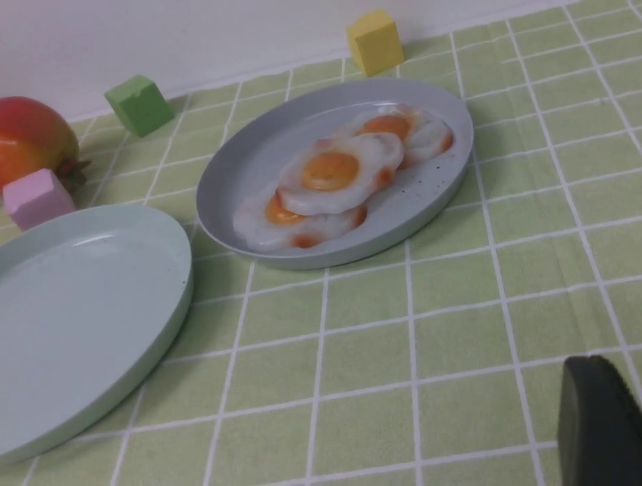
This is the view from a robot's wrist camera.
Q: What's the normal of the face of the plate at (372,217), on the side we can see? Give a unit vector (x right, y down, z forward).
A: (-0.29, -0.68, -0.67)
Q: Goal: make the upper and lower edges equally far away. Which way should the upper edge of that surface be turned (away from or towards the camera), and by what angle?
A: Turn it 47 deg towards the camera.
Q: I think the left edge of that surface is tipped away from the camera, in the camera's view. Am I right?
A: Yep.
